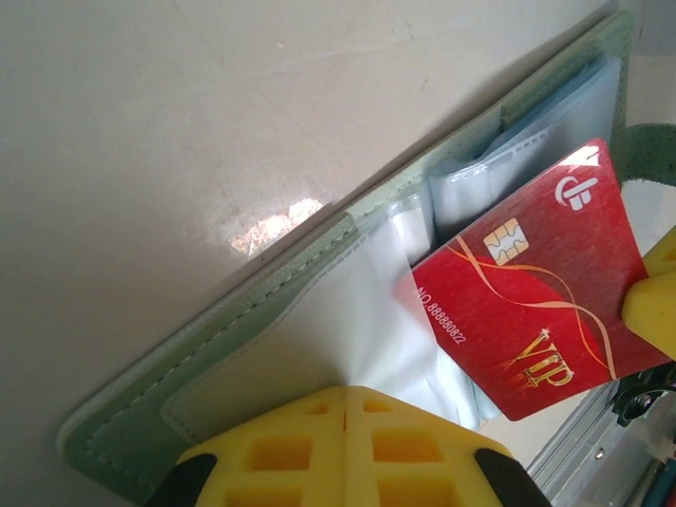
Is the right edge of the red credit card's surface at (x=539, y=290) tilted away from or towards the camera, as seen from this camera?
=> Away.
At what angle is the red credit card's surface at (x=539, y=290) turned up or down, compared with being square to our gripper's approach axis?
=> Down by 9 deg.
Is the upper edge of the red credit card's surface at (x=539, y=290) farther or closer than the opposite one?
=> Closer.
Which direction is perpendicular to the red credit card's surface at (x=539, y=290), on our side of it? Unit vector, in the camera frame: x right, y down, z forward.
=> [0.17, 0.56, -0.81]
